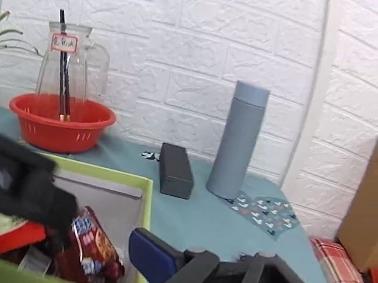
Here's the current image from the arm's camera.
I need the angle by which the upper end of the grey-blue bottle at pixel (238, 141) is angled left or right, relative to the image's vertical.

right by 16 deg

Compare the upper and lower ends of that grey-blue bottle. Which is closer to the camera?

upper

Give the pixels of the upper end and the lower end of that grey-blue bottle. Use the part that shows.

(252, 84) and (220, 197)

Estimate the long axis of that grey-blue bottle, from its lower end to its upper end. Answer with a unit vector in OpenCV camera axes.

(0.25, -0.93, -0.26)

